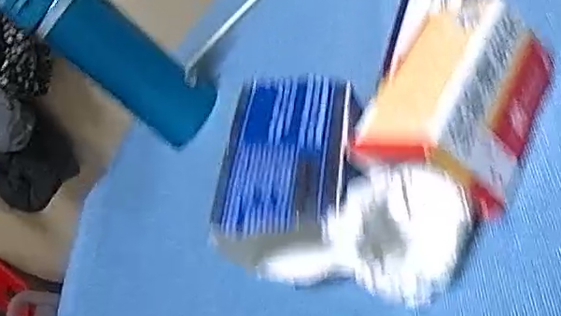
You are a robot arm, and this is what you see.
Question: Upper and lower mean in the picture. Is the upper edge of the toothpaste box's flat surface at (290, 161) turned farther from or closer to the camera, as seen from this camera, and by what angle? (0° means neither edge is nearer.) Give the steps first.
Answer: Normal (right, down, forward): x=-0.16, y=-0.66, z=-0.73
Result: Farther by 42°

